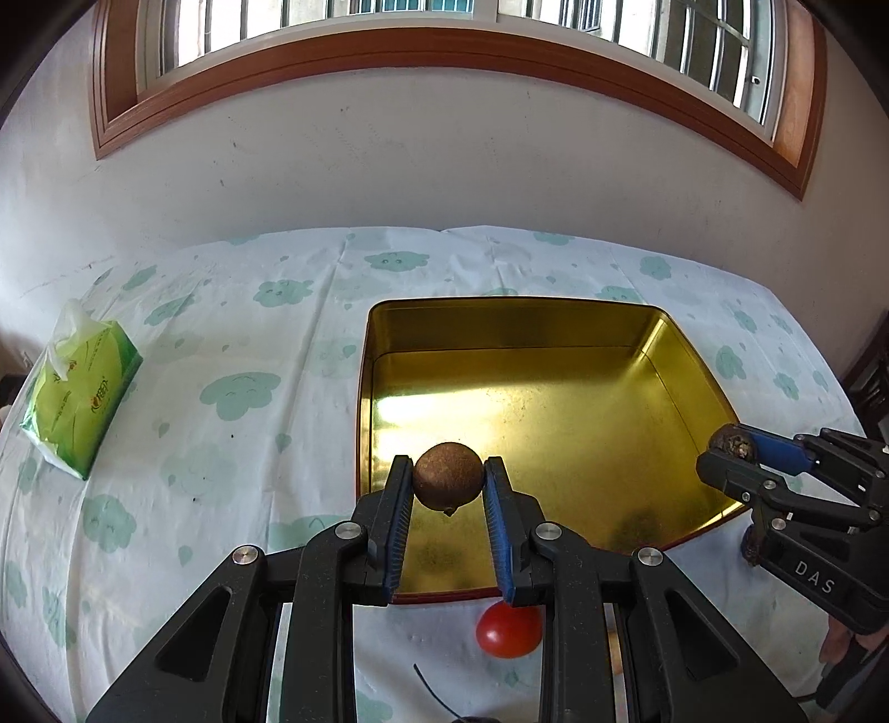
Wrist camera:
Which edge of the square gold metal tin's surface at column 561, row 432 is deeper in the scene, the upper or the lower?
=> the upper edge
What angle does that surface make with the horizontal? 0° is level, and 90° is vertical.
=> 1°
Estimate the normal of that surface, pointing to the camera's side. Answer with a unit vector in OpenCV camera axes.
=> (0.05, -0.68, -0.73)
